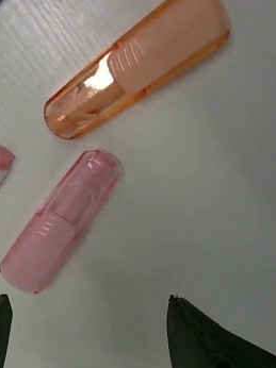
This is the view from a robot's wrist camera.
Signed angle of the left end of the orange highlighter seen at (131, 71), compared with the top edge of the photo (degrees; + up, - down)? -33
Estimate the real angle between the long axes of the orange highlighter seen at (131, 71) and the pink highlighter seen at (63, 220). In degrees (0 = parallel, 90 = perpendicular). 25 degrees
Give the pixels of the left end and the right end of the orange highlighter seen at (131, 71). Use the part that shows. (47, 125) and (226, 10)
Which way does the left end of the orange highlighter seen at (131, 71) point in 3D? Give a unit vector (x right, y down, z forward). (-0.87, 0.46, 0.18)
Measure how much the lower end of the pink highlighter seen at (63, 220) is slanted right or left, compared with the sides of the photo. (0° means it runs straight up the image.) Left by 34 degrees
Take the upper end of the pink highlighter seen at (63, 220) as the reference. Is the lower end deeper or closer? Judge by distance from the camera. Deeper
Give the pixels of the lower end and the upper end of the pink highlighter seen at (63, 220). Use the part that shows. (17, 288) and (109, 152)
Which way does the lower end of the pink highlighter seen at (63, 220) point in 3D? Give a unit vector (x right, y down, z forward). (-0.58, 0.79, 0.18)
